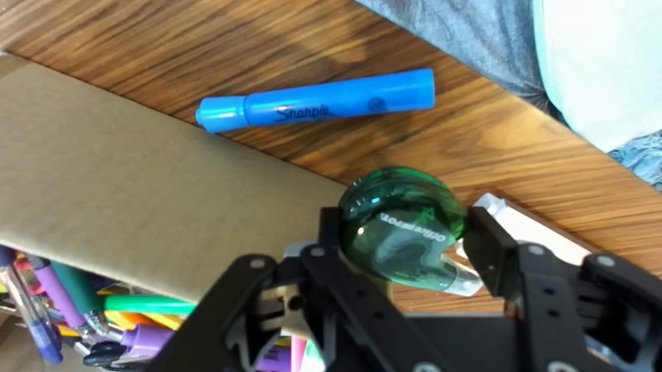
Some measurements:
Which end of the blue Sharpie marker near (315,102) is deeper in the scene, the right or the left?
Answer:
The left end
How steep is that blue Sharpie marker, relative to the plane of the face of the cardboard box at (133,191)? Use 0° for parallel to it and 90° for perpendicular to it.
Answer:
33 degrees
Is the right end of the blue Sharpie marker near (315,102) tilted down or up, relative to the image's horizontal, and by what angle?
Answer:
Up by 8 degrees
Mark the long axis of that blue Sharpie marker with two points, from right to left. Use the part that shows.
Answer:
(434,86) and (196,119)
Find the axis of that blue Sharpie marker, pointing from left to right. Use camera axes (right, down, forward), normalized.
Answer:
[0.98, -0.10, -0.18]
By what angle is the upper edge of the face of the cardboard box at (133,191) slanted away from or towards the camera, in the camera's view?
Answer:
Away from the camera by 46 degrees
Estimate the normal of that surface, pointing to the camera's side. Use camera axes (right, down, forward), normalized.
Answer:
[0.37, -0.73, -0.57]
